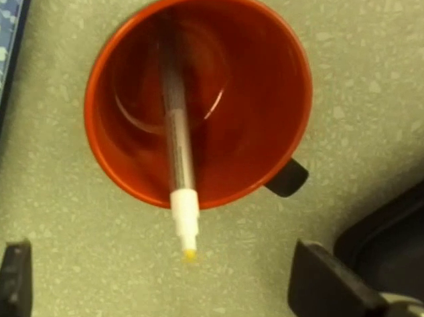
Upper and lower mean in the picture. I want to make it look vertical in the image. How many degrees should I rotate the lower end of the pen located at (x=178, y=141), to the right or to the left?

turn it to the left by 6 degrees

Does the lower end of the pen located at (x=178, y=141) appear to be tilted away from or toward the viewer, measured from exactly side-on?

toward the viewer

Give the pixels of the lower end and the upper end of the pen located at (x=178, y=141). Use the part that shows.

(x=190, y=259) and (x=166, y=17)

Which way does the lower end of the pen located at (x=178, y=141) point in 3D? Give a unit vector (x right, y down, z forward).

(0.12, 0.87, -0.48)

